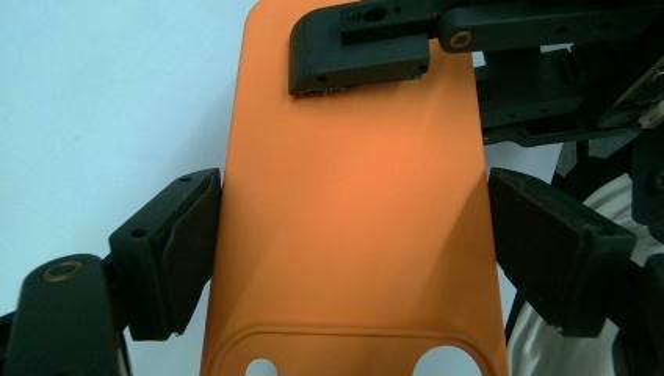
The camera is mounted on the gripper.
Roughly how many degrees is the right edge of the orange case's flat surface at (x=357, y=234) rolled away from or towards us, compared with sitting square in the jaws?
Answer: away from us by 2°
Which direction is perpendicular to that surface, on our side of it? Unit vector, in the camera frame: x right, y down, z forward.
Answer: [0.04, -0.20, -0.98]
